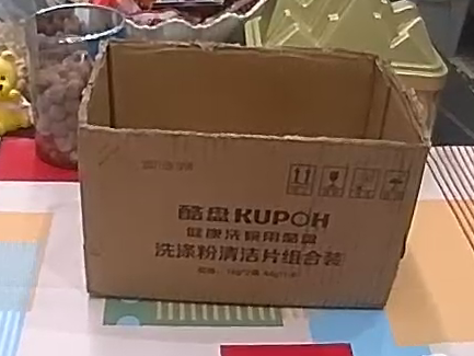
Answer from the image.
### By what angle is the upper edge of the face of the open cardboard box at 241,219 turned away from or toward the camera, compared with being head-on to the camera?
toward by 37 degrees

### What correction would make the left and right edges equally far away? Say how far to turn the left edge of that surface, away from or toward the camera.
turn it away from the camera by 1 degree

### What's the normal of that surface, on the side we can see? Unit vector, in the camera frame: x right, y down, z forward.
(0.02, 0.55, -0.83)

